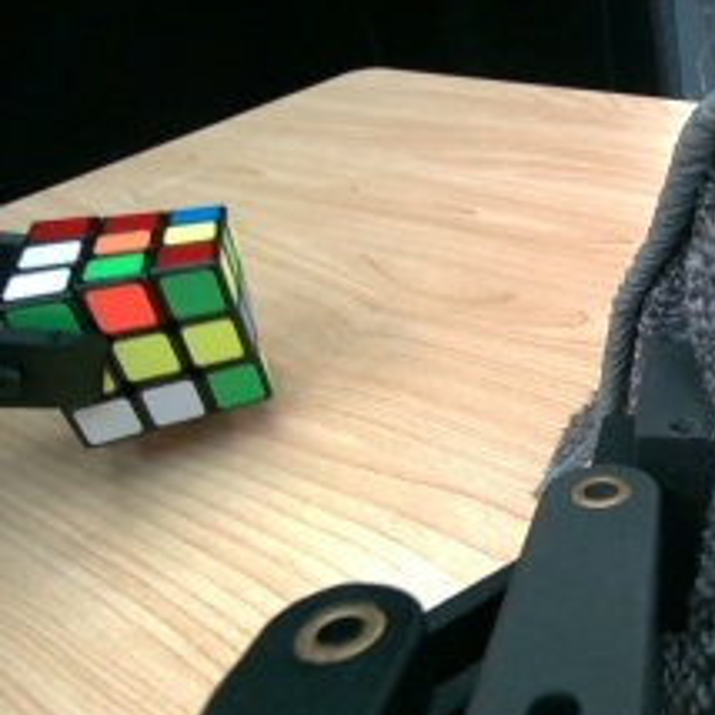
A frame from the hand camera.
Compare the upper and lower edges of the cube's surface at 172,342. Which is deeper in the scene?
Lower
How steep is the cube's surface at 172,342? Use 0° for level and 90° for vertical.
87°
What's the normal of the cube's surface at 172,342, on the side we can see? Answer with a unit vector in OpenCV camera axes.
(0.09, 0.49, -0.87)
